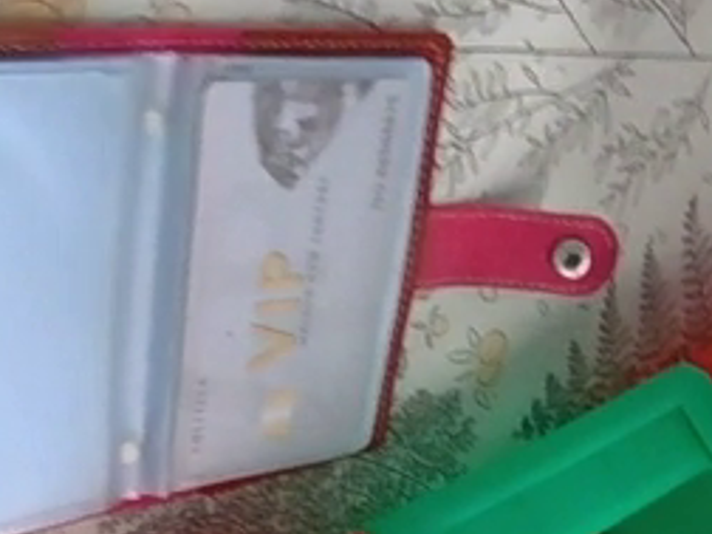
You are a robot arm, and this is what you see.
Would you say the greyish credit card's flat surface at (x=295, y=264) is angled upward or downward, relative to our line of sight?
Down

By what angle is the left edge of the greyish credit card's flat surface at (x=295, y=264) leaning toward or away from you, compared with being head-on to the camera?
38° toward

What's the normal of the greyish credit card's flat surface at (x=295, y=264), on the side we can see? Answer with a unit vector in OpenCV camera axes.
(0.62, 0.31, -0.72)

